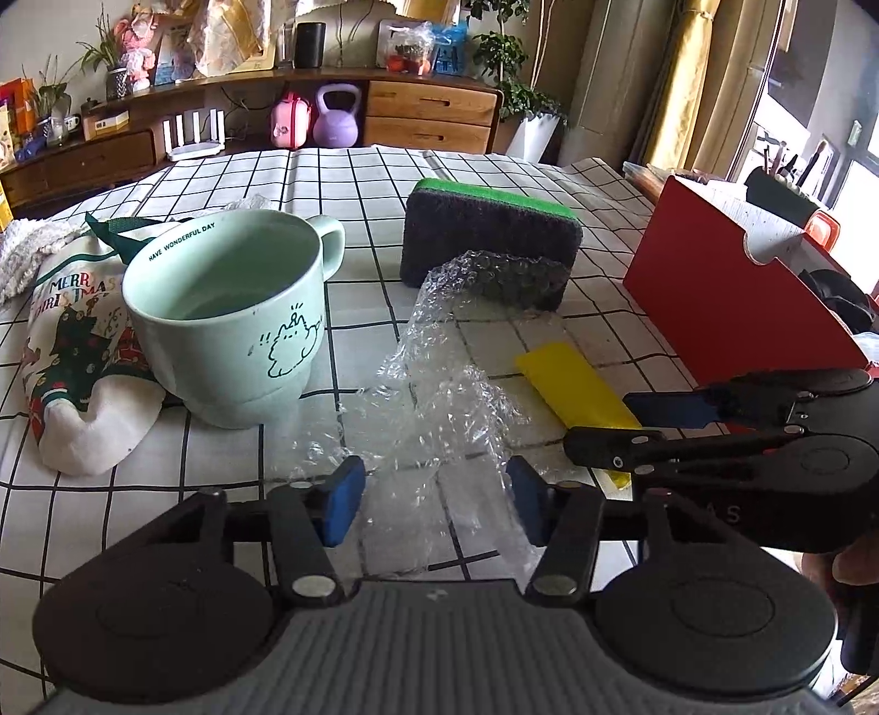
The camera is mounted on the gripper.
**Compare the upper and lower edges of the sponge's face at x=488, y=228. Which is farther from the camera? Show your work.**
Normal (right, down, forward): (-0.12, 0.60, -0.79)
Result: the lower edge

